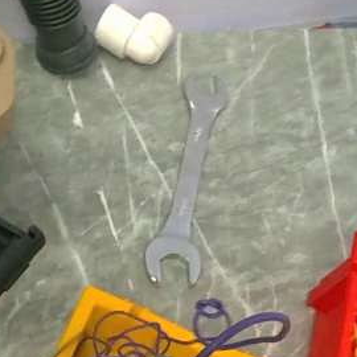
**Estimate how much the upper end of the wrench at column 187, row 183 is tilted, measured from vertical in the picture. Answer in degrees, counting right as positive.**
13

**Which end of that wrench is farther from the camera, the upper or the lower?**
upper

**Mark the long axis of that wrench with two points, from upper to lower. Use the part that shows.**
column 212, row 75 and column 163, row 285

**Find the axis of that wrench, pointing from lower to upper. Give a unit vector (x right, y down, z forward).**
(0.20, -0.79, 0.58)

